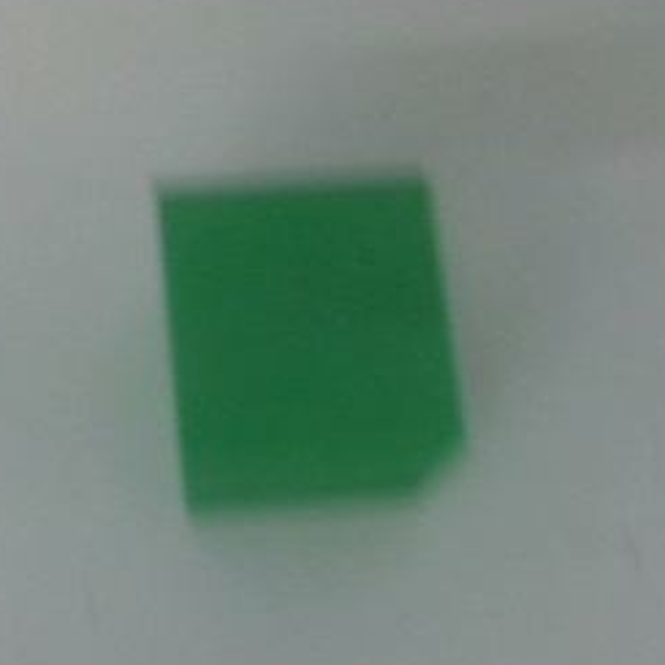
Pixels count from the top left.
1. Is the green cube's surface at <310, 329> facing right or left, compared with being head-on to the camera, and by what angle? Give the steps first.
Normal (right, down, forward): (0.09, -0.32, -0.95)
Result: 4 deg right.
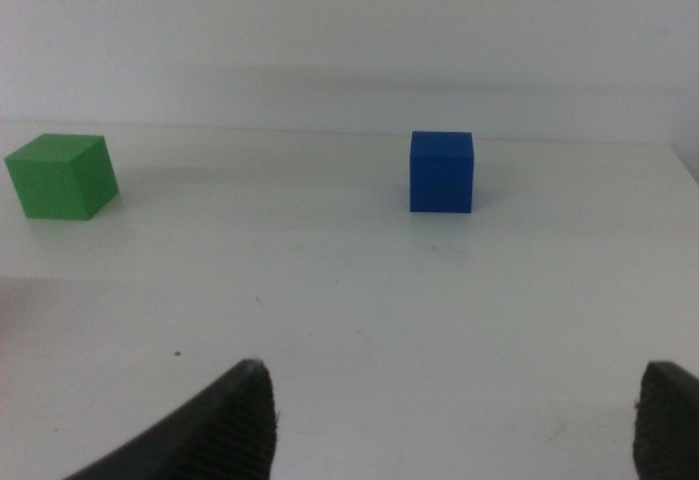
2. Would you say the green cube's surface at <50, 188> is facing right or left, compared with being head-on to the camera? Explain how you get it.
Normal (right, down, forward): (-0.14, 0.53, -0.83)
Result: Left.
